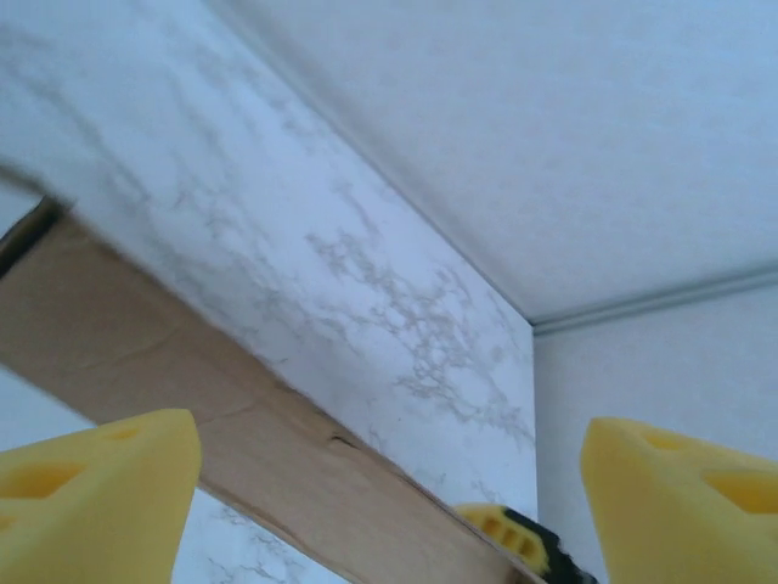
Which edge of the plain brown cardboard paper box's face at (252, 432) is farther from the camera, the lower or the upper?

Lower

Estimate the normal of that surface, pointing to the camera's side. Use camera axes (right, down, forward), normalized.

(0.32, 0.25, -0.91)

